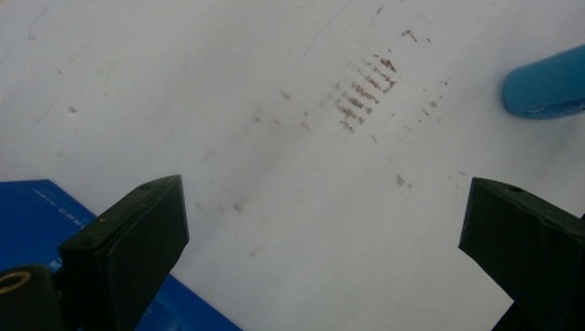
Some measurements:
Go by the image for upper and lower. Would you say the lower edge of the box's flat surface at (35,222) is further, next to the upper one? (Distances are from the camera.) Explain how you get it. Normal (right, down, forward): [0.64, -0.76, 0.04]
Result: no
